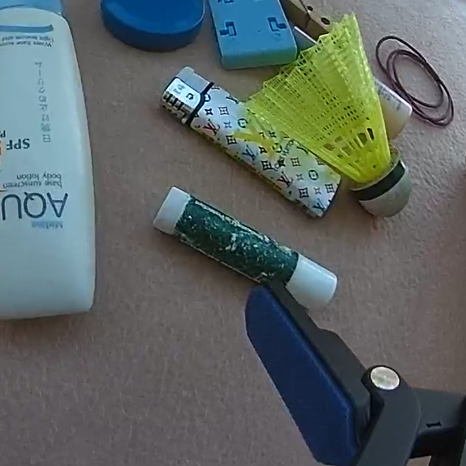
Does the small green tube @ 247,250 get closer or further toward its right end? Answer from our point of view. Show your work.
Ends: right 332,296; left 161,204
Axis, left to right (right, down, forward): [0.87, 0.46, 0.16]
Result: Further.

